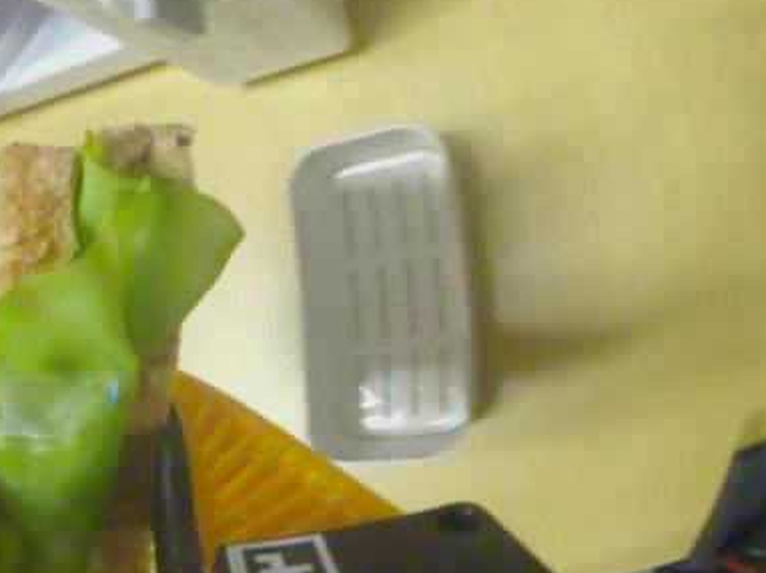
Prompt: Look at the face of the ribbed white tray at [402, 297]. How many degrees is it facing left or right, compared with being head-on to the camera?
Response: 11 deg left

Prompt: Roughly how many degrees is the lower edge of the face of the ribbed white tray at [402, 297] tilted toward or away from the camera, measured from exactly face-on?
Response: 4 deg away from the camera

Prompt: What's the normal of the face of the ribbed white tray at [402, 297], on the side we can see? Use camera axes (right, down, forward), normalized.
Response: x=-0.22, y=0.05, z=-0.98

